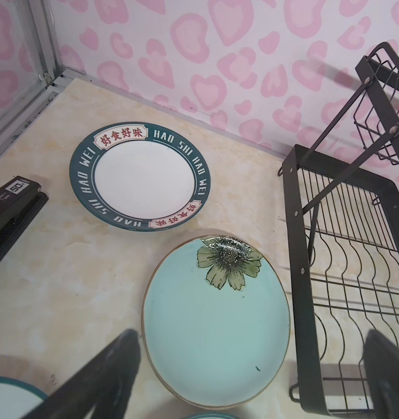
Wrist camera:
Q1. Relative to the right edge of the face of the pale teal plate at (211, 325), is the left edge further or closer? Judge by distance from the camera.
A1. Closer.

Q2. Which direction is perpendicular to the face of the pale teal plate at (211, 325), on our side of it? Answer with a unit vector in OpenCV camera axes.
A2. x=0.16, y=-0.47, z=-0.87

